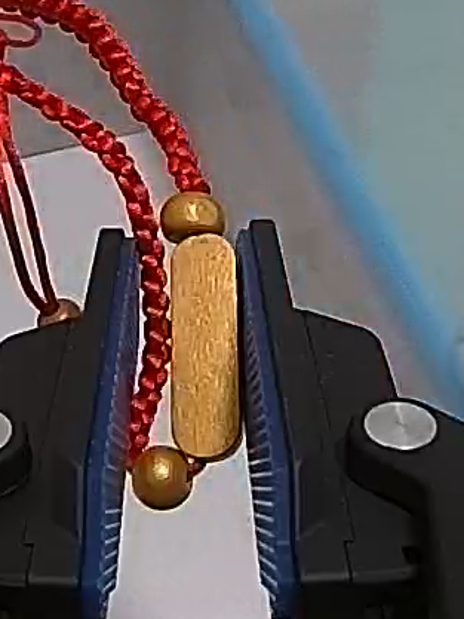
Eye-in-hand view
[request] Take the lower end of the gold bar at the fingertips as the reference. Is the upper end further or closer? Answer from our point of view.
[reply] further
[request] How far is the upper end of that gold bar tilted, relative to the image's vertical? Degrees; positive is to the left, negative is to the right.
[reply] 4
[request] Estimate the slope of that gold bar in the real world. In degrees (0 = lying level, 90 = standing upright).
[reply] 6°
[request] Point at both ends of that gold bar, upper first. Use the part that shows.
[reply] 198,235 and 214,460
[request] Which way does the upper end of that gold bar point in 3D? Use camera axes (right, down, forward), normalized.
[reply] x=-0.08, y=-0.93, z=0.37
